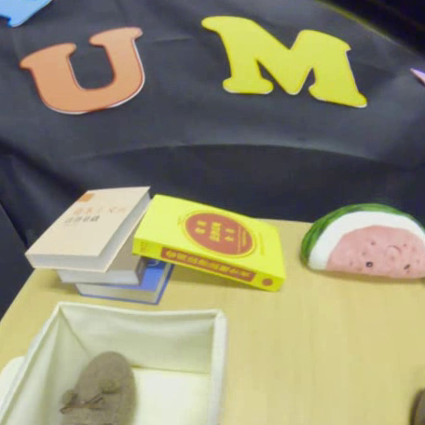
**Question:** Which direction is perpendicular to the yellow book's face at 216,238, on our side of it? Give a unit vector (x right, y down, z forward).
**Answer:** x=0.27, y=-0.81, z=-0.52

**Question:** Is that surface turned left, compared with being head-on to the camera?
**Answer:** no

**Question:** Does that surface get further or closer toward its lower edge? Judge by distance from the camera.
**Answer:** closer

